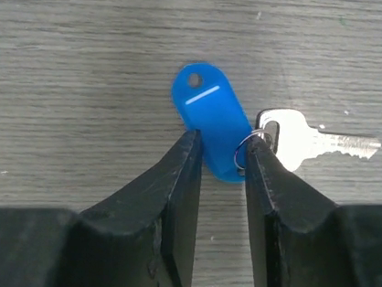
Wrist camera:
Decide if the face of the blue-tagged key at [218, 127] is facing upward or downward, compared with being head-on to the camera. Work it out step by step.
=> Normal (right, down, forward): x=0.00, y=0.26, z=-0.97
Result: Downward
